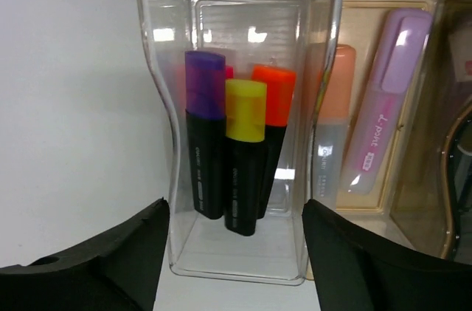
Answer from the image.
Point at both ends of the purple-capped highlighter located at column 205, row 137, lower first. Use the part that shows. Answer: column 207, row 219 and column 203, row 51
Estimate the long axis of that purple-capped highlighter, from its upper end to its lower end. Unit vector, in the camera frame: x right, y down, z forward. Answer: [-0.02, 0.90, 0.44]
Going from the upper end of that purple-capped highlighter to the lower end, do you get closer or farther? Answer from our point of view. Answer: farther
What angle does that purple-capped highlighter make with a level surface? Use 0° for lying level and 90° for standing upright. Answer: 3 deg
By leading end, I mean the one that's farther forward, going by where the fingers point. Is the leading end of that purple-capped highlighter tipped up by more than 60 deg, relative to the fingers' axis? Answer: yes
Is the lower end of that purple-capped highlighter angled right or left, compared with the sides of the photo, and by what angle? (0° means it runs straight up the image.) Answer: 1 deg right
